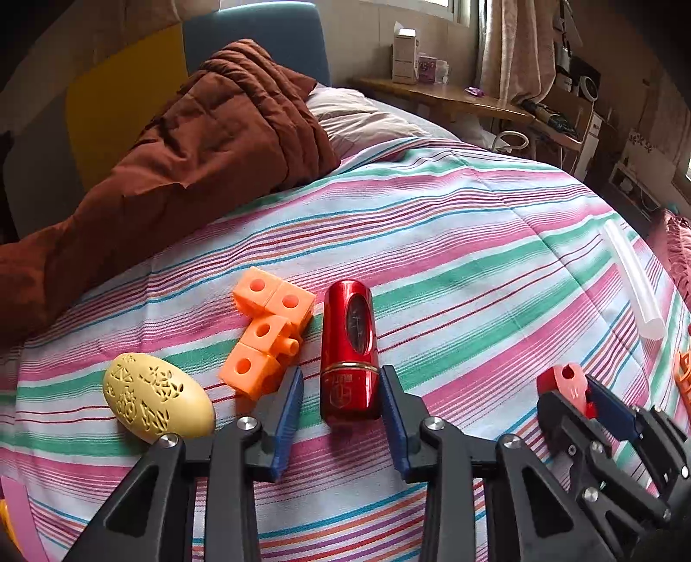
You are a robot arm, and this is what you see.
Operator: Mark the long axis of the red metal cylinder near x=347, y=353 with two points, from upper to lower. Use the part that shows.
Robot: x=347, y=279 and x=347, y=426
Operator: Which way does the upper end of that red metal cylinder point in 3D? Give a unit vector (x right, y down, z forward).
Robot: x=0.00, y=-0.77, z=0.64
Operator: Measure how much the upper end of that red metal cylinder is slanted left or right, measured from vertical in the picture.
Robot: 0 degrees
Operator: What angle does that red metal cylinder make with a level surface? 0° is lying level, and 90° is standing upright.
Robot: 1 degree
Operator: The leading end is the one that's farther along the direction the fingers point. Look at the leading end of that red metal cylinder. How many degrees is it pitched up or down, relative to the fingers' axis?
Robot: 40 degrees up
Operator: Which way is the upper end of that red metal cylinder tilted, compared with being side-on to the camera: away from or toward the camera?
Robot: away from the camera
